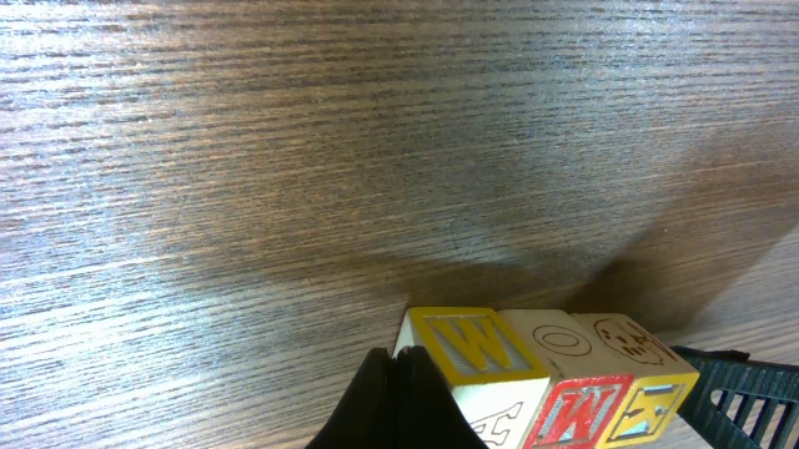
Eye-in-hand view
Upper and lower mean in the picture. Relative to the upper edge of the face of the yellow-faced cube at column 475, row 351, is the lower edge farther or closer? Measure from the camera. Closer
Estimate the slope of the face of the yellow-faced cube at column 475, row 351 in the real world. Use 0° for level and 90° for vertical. 90 degrees
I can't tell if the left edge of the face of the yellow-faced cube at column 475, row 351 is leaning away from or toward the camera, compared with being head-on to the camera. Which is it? Toward the camera
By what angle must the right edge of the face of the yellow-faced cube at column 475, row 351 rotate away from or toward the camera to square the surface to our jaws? Turn it 11 degrees toward the camera
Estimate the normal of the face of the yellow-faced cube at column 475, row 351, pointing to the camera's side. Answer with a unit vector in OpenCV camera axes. x=0.20, y=-0.90, z=-0.38
